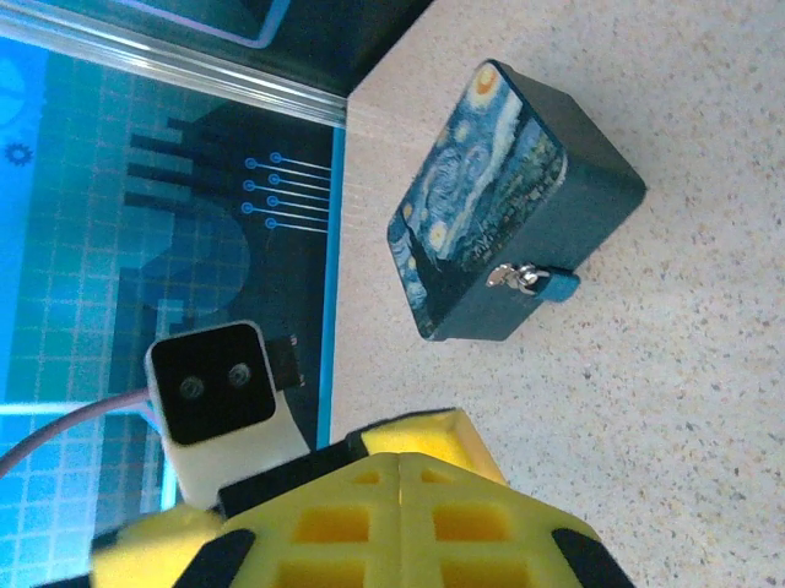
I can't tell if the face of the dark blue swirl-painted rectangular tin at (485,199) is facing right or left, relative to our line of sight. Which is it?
left
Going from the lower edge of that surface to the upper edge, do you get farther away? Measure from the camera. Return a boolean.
true
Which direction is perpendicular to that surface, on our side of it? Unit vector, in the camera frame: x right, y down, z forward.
[-0.87, -0.09, -0.48]
